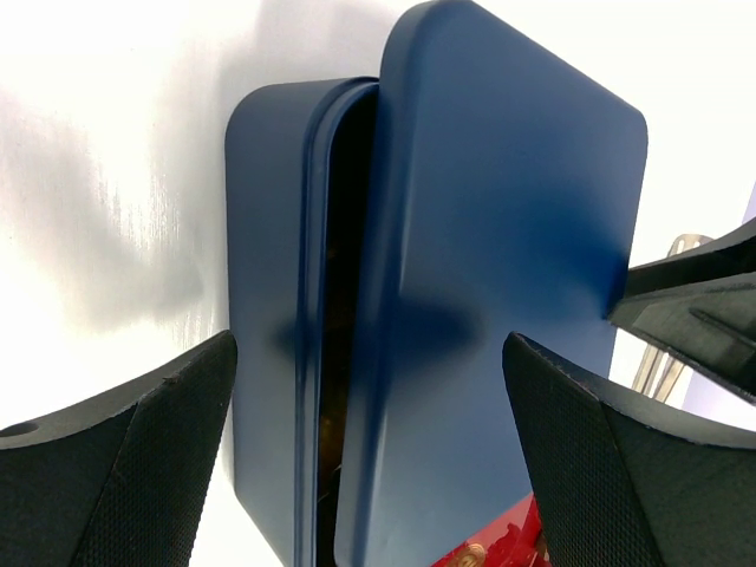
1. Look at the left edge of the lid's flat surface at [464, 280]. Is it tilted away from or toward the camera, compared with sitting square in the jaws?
toward the camera
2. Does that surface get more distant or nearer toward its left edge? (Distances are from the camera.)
nearer
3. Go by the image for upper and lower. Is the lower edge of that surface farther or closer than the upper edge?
farther
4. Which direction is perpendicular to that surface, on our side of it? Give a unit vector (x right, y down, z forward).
[0.65, 0.24, -0.72]
